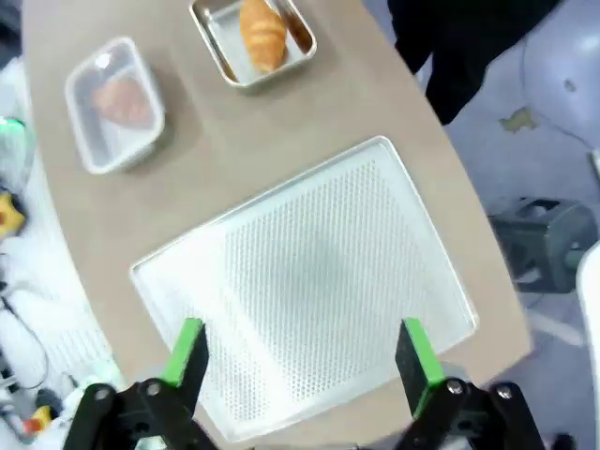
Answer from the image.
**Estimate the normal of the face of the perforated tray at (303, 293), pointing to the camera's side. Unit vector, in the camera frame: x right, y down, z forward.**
x=-0.06, y=-0.02, z=-1.00

